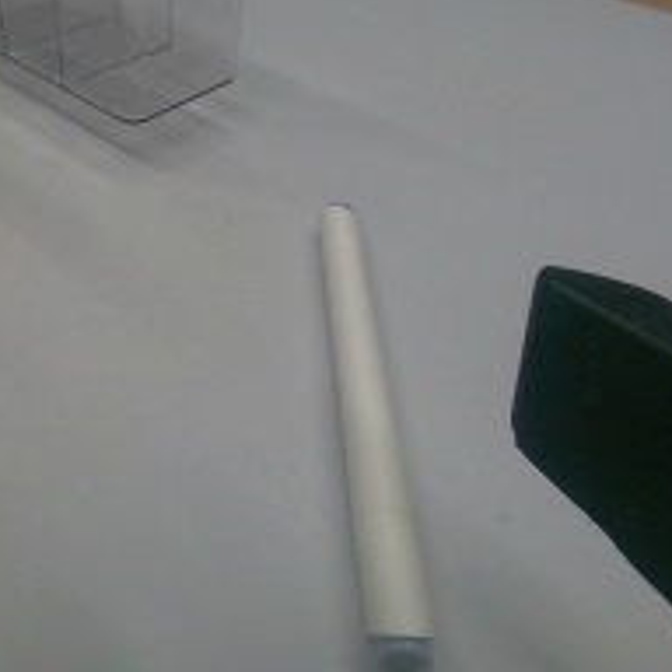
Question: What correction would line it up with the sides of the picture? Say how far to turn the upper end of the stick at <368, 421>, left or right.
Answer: Turn it 9 deg right

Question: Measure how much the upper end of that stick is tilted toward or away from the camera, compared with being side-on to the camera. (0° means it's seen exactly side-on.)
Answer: 44 deg away from the camera

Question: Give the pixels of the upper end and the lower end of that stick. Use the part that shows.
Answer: <333, 204> and <406, 670>

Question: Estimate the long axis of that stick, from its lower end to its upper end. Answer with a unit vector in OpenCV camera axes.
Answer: x=-0.08, y=-0.68, z=0.73

